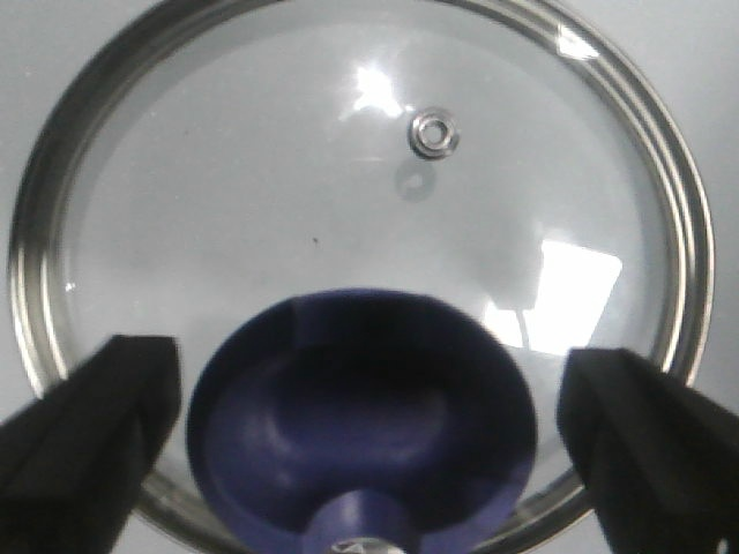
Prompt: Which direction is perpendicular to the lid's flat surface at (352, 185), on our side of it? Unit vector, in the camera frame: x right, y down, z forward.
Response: (0.02, 0.38, -0.93)

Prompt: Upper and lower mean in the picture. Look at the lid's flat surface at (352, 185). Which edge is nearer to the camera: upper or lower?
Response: the upper edge

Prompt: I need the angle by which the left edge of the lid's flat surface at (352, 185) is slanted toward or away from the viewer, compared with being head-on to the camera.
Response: 0°

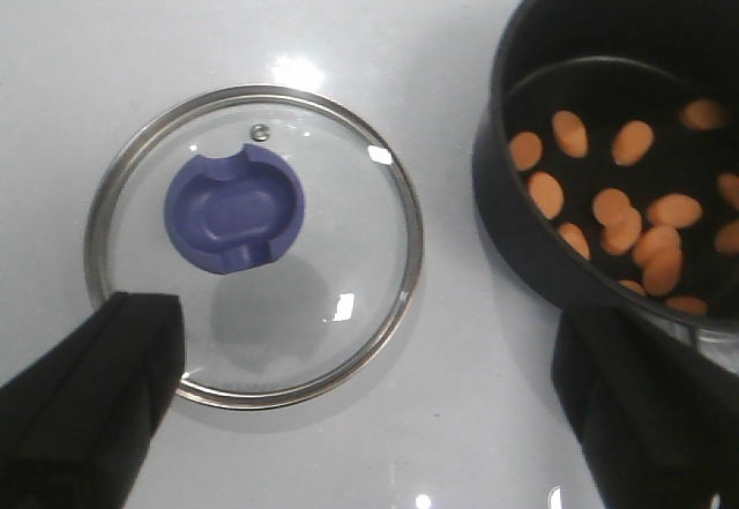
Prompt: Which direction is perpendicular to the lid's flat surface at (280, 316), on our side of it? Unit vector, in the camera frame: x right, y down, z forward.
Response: (0.01, -0.20, -0.98)

